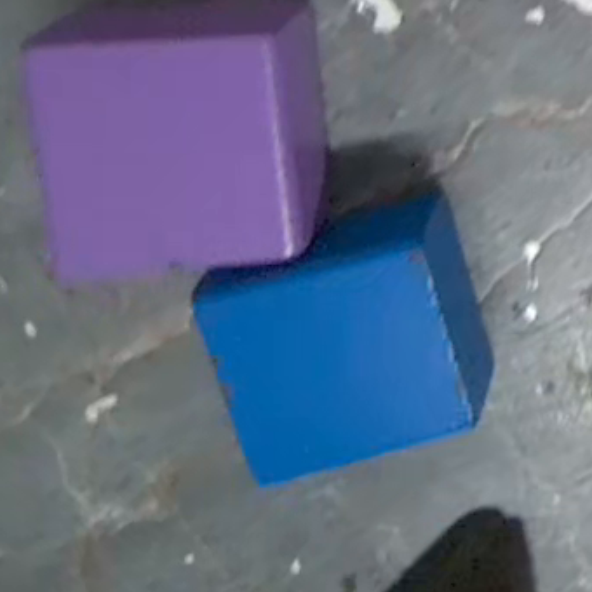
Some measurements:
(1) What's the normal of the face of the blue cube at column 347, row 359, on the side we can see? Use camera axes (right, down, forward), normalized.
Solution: x=-0.24, y=0.48, z=-0.85
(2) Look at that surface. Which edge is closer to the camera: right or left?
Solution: the right edge
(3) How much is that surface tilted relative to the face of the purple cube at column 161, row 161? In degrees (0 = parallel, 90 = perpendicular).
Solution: 1°
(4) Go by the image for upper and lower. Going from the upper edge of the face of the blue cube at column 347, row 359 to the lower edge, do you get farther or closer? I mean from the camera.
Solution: farther
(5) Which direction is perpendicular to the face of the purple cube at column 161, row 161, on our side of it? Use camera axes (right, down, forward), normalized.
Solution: x=-0.26, y=0.47, z=-0.84
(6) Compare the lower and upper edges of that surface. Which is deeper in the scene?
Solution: the lower edge
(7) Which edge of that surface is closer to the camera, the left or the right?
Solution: the right edge
